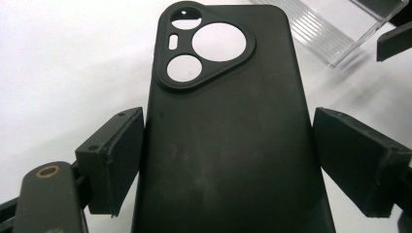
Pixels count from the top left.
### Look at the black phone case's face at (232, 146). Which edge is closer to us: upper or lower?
Lower.

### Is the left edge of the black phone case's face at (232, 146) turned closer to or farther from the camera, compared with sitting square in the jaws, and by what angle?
Farther by 2 degrees.

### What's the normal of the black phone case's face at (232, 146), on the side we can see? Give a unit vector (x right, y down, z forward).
[-0.03, -0.37, -0.93]

